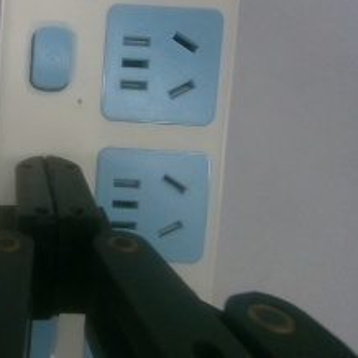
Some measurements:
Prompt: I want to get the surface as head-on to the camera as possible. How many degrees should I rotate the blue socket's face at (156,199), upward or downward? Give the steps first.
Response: Normal (right, down, forward): x=0.40, y=0.12, z=-0.91
Result: Turn it 10 degrees up

